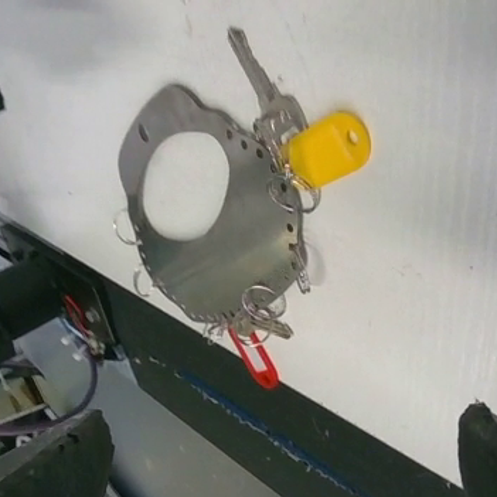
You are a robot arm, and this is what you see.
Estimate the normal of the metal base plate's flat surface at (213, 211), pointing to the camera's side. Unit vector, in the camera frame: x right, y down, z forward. (-0.75, 0.39, -0.53)
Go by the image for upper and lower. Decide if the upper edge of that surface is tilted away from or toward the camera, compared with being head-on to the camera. Toward the camera.
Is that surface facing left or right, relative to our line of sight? Left.
